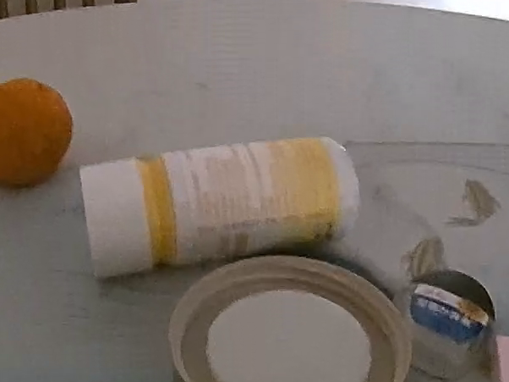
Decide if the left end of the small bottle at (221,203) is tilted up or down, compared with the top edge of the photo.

Down.

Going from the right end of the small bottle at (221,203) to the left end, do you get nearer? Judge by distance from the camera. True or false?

True.

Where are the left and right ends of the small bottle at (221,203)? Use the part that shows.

(86,234) and (357,177)

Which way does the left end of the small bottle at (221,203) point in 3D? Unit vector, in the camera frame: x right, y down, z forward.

x=-0.95, y=0.19, z=-0.25

